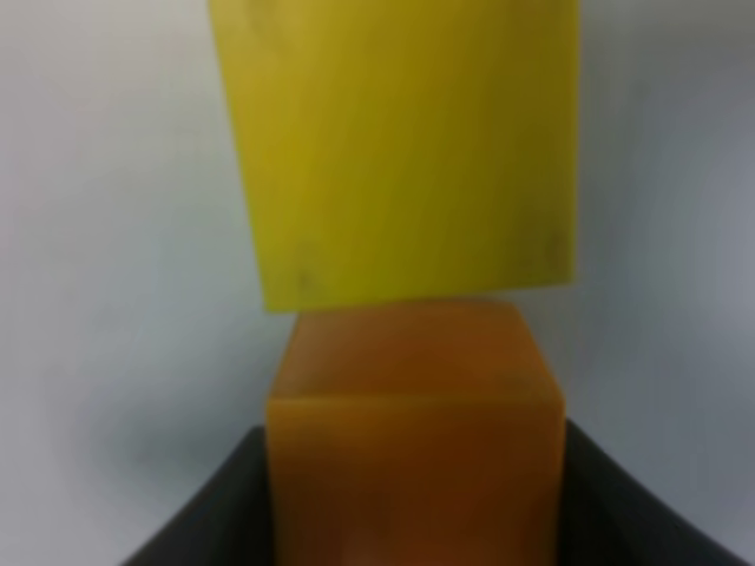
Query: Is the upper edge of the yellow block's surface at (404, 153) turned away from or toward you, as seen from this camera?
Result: Toward.
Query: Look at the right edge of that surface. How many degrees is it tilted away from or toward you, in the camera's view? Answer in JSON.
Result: {"direction": "away", "degrees": 3}
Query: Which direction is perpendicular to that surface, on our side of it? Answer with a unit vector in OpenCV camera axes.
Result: [0.02, 0.32, -0.95]
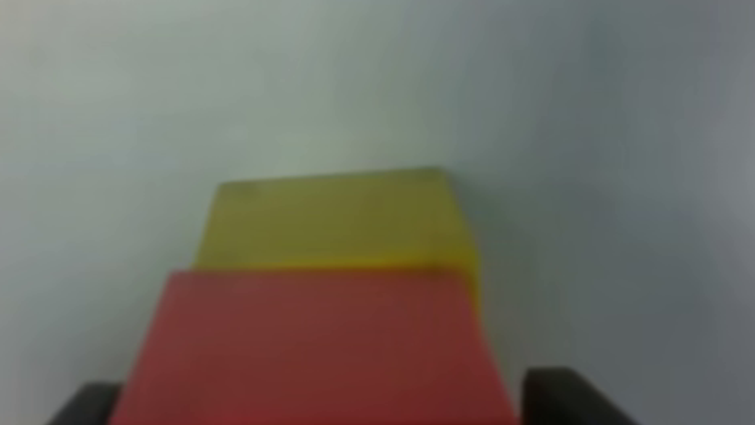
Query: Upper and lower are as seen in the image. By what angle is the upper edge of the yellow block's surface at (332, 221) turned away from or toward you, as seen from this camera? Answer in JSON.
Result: {"direction": "away", "degrees": 65}
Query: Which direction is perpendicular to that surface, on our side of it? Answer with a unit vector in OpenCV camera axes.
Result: [-0.04, -0.91, -0.42]
